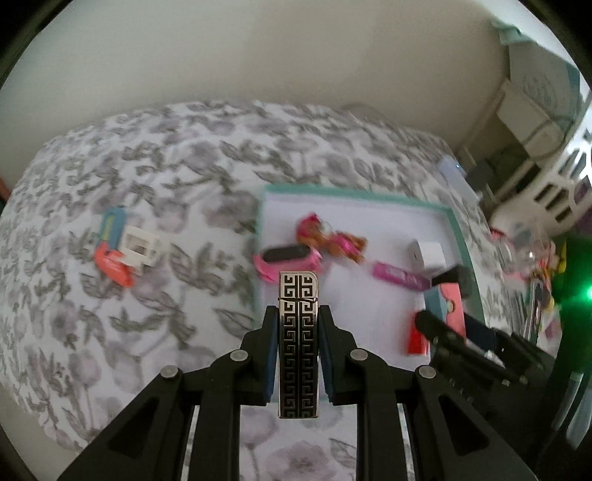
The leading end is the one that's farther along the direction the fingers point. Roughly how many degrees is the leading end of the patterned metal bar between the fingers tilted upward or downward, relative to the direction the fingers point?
60° up

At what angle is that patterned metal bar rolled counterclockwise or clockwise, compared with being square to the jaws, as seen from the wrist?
0°

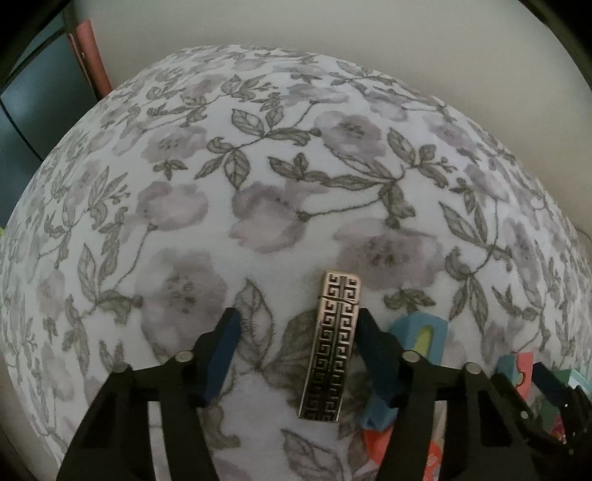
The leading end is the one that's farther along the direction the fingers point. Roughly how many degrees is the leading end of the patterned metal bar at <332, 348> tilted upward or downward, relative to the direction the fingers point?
53° up

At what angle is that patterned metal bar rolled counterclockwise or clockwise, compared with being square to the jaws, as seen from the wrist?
13° CW

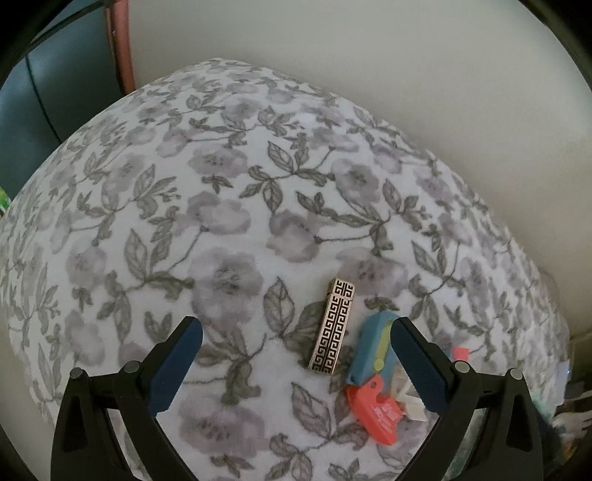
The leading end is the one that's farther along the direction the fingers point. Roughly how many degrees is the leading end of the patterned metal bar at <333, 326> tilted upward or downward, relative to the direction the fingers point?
47° up

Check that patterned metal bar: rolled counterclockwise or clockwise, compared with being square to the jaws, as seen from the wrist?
CW

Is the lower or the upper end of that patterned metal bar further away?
upper

